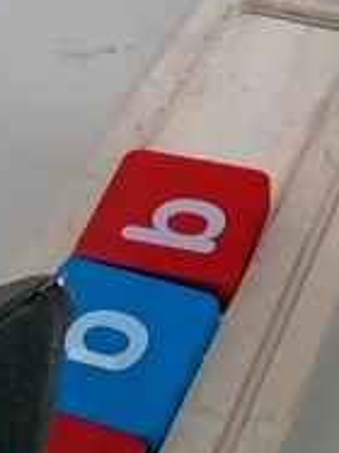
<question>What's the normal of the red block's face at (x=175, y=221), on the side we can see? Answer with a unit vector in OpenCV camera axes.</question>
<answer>(-0.06, -0.69, -0.72)</answer>
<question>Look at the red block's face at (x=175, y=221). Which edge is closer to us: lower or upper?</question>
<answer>Lower</answer>
